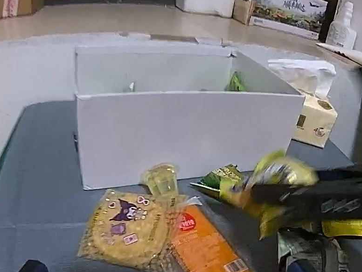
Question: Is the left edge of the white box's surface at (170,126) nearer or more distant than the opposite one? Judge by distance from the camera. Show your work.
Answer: Normal (right, down, forward): (0.32, 0.54, -0.78)
Result: Nearer

